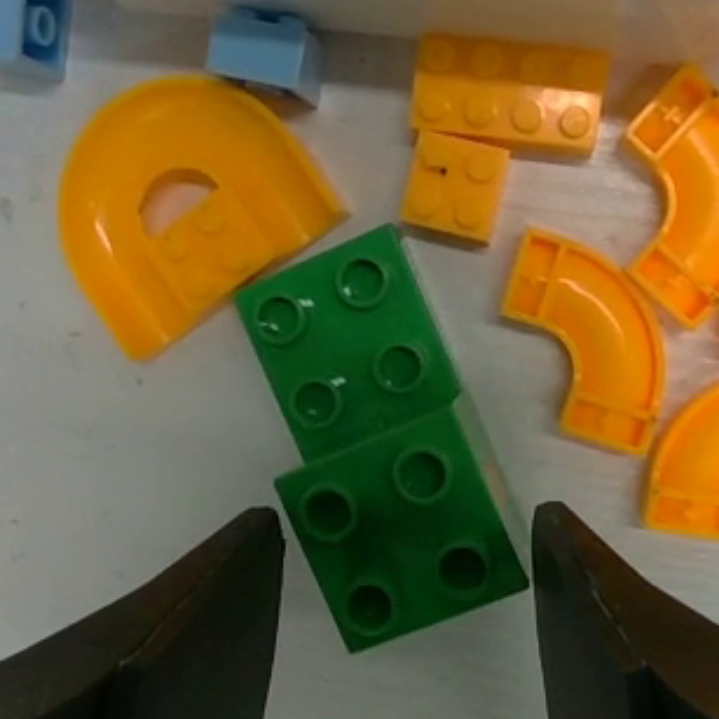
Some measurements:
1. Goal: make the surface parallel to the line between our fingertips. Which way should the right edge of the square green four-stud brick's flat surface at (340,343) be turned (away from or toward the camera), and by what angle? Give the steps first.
Normal (right, down, forward): (-0.18, 0.00, -0.98)
Line between the fingertips: (1.00, -0.01, -0.09)
Result: turn it 5° away from the camera
